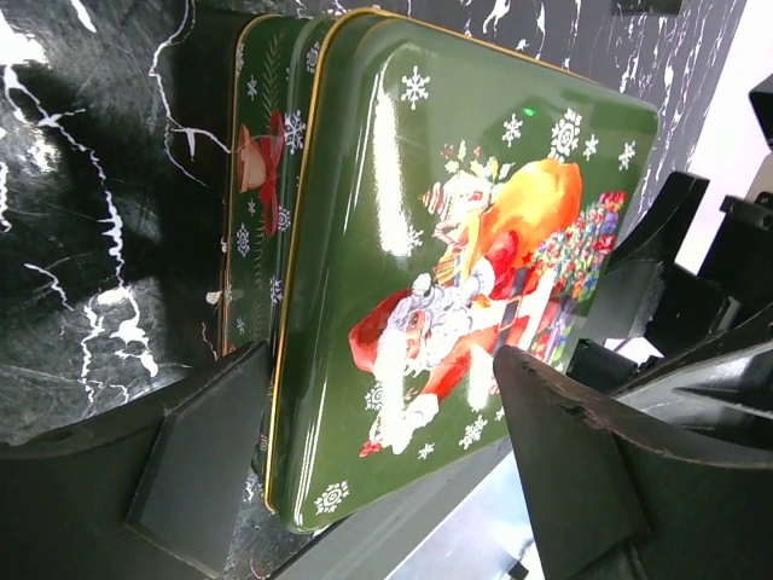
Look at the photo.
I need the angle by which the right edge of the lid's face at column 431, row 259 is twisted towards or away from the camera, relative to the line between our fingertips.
away by 40 degrees
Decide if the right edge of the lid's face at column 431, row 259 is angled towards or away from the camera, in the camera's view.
away
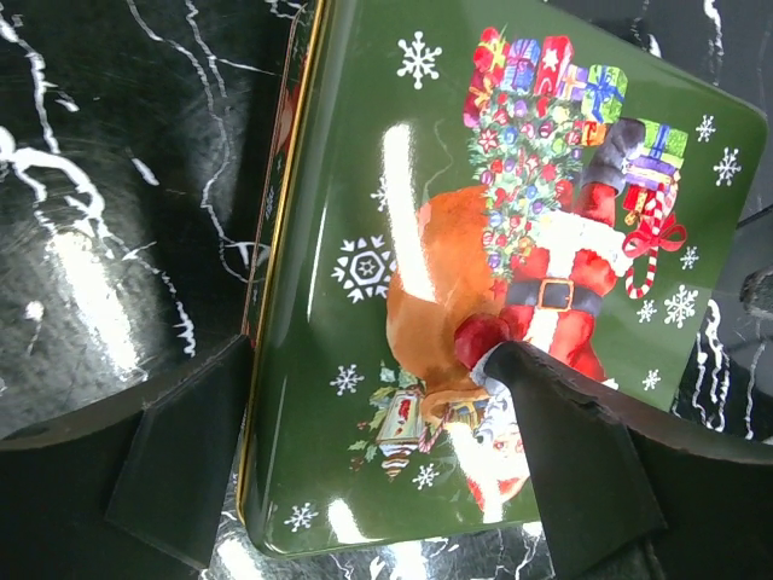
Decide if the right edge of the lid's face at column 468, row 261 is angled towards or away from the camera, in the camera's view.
away
